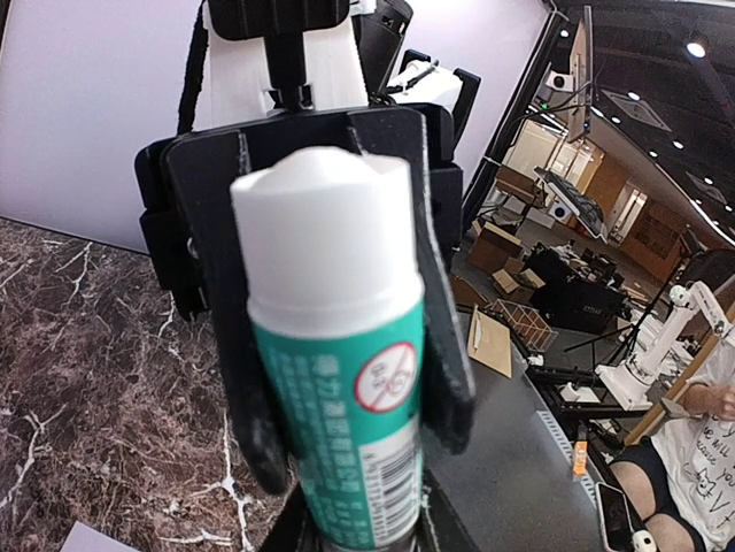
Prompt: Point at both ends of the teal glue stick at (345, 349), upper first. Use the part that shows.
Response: (317, 147) and (378, 551)

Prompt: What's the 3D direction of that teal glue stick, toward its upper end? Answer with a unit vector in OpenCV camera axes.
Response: [-0.10, -0.92, -0.38]

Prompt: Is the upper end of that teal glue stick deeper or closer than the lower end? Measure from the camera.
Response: Closer

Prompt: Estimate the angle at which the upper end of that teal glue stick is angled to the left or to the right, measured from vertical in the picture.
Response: Left by 9°

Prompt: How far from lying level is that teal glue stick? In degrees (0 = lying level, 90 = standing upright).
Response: 62°

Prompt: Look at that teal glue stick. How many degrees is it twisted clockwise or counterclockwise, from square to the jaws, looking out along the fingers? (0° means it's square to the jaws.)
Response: CCW by 5°

